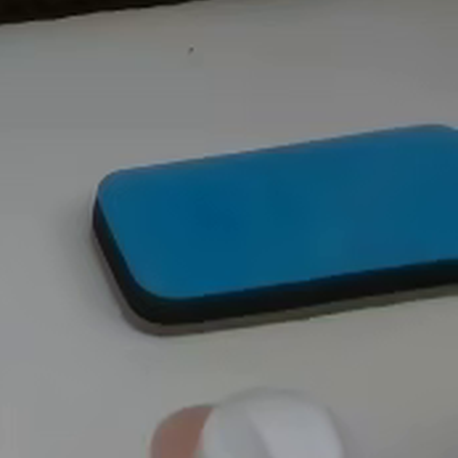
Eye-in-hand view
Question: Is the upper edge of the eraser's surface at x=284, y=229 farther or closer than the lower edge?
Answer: farther

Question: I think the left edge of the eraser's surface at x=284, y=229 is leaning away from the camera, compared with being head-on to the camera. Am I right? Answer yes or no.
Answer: no

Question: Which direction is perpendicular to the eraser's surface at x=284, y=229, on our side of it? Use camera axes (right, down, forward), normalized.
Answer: (0.22, -0.67, -0.71)

